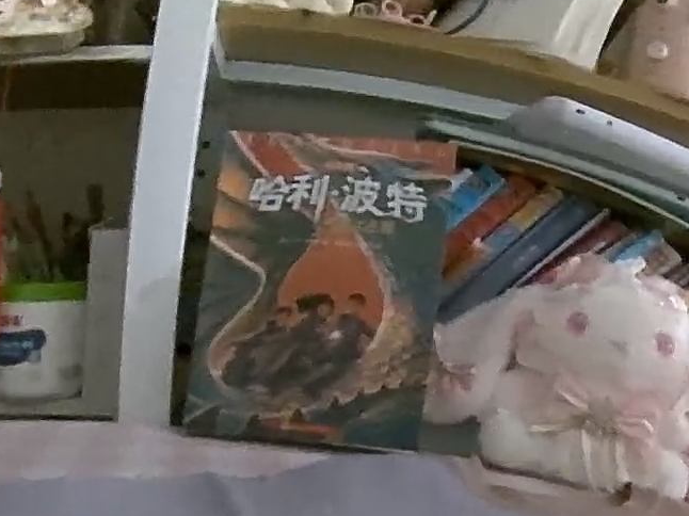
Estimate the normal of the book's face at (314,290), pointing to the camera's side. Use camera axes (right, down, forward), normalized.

x=-0.10, y=-0.29, z=-0.95

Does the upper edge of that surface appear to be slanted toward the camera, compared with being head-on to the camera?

No

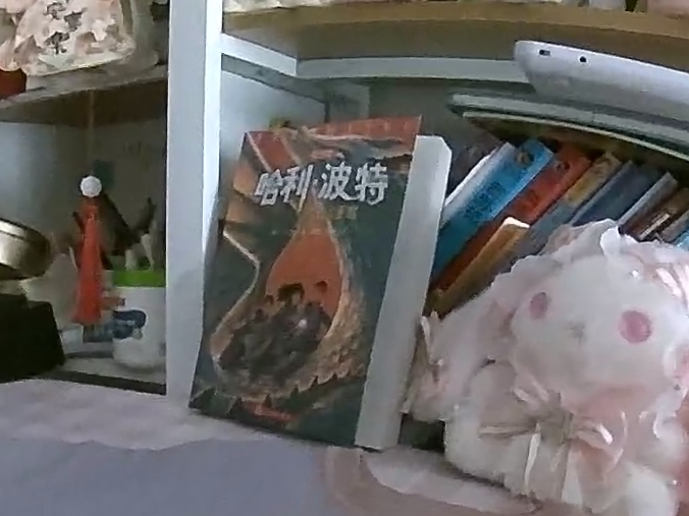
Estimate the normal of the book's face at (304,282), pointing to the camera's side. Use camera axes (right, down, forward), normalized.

x=-0.61, y=-0.27, z=-0.75

